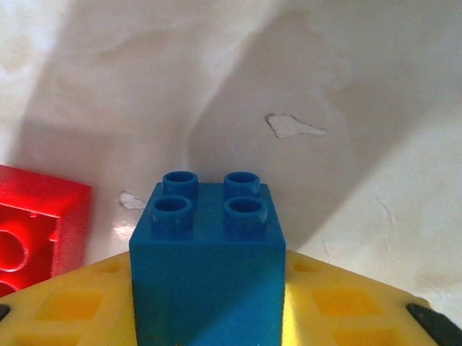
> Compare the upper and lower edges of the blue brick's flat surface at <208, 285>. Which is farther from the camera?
lower
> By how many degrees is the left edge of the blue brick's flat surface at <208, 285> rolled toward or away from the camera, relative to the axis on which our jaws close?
4° away
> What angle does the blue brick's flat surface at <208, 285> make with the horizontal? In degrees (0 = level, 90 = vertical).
3°
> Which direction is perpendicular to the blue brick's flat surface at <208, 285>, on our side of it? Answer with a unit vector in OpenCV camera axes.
[0.01, 0.33, -0.94]
